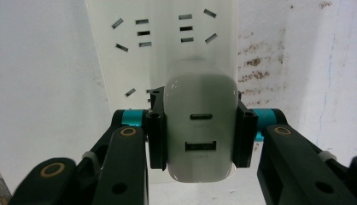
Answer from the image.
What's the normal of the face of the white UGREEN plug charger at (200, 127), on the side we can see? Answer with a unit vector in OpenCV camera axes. x=0.03, y=0.26, z=-0.97
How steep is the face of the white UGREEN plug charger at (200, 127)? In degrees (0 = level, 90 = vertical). 5 deg
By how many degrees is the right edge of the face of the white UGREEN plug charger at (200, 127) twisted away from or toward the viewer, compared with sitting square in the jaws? Away by 1 deg
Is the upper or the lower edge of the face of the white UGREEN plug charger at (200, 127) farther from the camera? Lower
